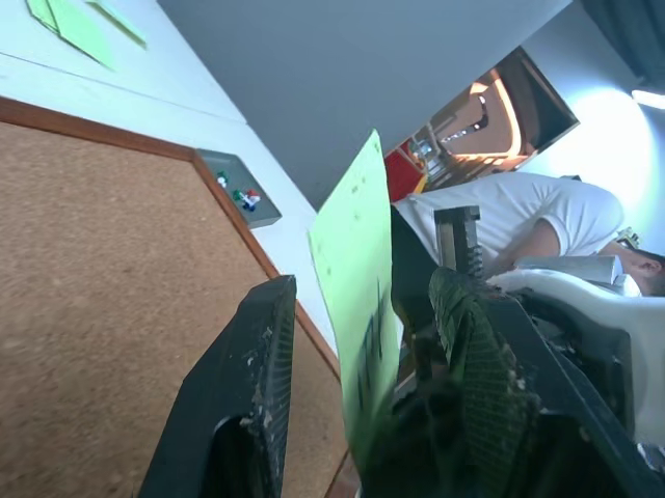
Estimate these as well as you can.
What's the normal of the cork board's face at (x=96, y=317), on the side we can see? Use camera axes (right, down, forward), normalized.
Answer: x=0.76, y=-0.59, z=-0.28
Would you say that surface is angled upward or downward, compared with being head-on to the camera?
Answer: Up.
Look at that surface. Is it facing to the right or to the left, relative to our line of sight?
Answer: Right.
